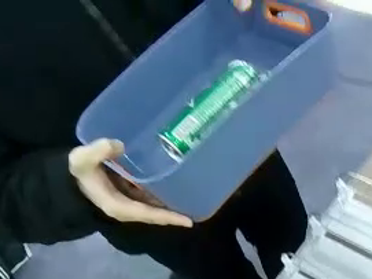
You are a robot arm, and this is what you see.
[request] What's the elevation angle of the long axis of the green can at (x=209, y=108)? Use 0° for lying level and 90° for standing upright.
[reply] 0°
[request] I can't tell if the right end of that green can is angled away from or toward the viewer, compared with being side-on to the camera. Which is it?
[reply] away from the viewer
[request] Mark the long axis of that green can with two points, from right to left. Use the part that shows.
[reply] (x=254, y=67) and (x=165, y=151)
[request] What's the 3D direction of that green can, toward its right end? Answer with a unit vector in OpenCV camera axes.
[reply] x=0.69, y=-0.70, z=0.17
